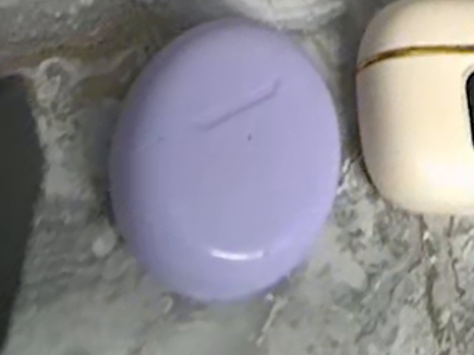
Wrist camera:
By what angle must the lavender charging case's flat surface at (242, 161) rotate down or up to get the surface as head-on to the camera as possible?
Turn it 7° down.
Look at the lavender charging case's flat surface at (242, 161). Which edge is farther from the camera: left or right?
The right edge.
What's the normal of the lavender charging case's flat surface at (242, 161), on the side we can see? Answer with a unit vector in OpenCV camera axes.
[0.33, -0.10, -0.94]
